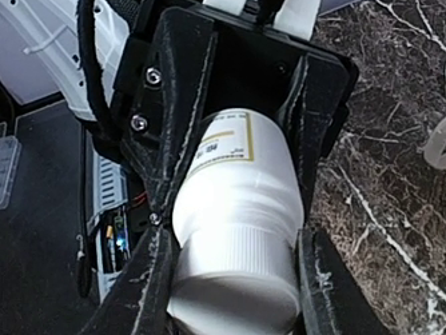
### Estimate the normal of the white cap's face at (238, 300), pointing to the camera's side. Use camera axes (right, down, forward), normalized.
(-0.06, 0.43, -0.90)

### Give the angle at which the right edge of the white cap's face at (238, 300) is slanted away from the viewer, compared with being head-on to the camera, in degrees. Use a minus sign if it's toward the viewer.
-2

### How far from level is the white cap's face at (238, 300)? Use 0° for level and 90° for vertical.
58 degrees.

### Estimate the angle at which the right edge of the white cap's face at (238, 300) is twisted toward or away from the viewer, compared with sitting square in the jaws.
2 degrees toward.

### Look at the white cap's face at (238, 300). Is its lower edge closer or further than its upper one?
Further.

